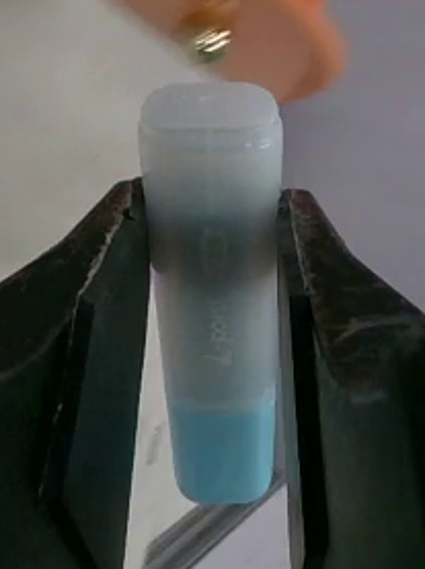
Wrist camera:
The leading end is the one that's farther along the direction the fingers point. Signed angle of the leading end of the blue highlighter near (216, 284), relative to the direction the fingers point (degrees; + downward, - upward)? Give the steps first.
Ends: upper (209, 83); lower (225, 503)
Axis, lower to upper (right, down, forward): x=-0.03, y=-0.76, z=-0.64
Fingers: x=0.03, y=-0.89, z=0.46
Result: -68
